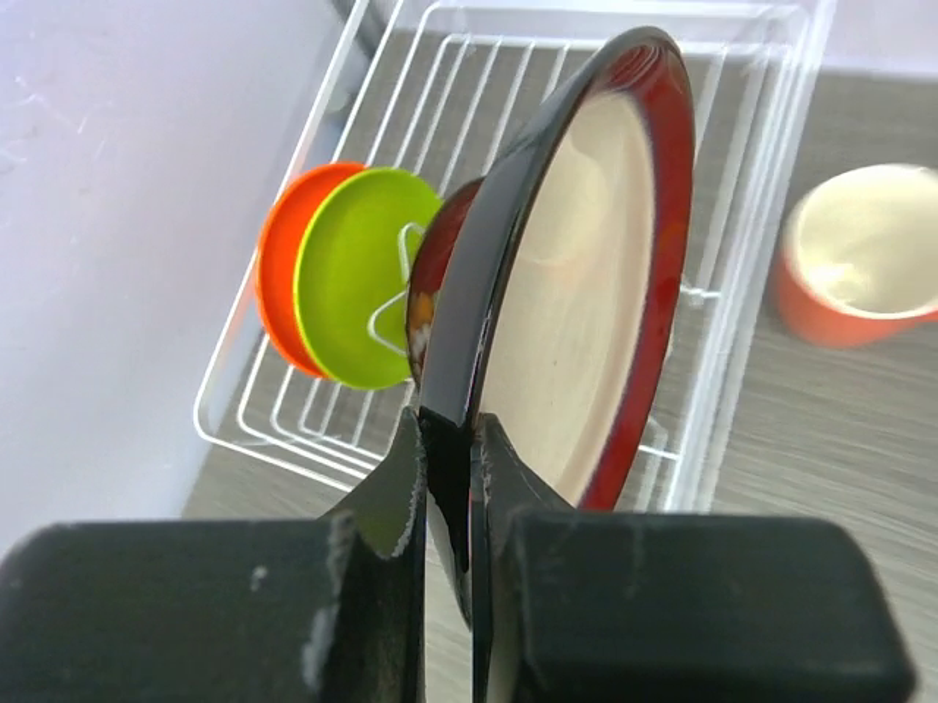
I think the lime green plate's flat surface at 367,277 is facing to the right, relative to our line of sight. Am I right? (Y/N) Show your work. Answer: Normal (right, down, forward): x=0.70, y=0.17, z=-0.69
Result: Y
